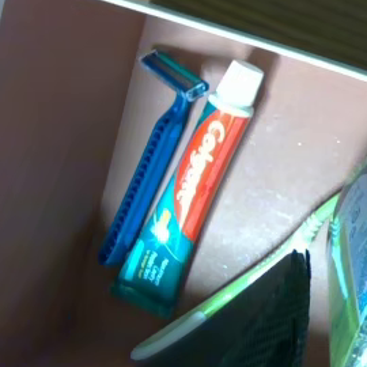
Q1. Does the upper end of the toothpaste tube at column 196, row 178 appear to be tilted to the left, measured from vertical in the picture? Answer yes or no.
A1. no

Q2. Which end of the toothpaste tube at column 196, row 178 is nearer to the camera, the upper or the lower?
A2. upper

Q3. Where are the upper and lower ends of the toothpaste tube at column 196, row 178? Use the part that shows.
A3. column 251, row 66 and column 133, row 308

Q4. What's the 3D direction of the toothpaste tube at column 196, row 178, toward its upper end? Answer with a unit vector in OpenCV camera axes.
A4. (0.34, -0.82, -0.46)

